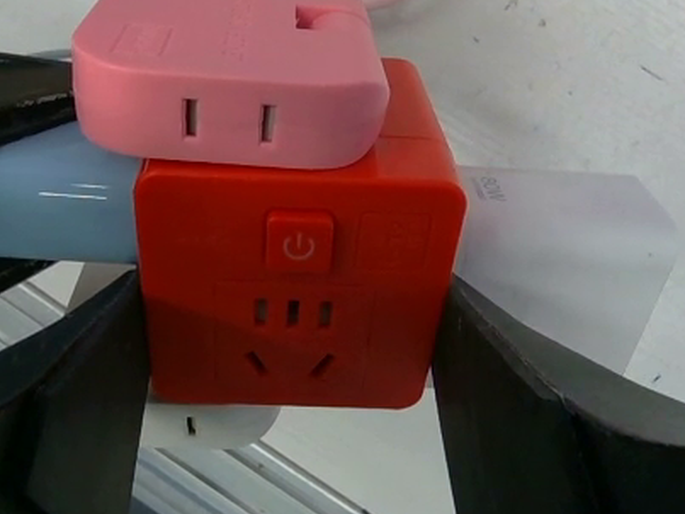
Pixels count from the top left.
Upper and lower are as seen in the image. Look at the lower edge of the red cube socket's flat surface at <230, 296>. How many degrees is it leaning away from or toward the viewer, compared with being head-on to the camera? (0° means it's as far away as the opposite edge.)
away from the viewer by 42 deg
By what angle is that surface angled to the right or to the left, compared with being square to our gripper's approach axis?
to the right by 1 deg
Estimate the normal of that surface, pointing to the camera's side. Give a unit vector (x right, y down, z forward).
x=0.07, y=0.63, z=-0.78
